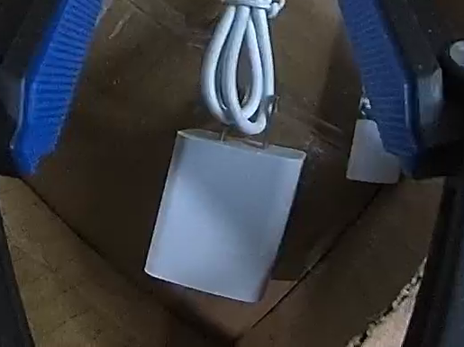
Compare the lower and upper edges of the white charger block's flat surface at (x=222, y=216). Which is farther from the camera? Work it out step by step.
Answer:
Normal (right, down, forward): x=-0.15, y=0.16, z=-0.98
Result: lower
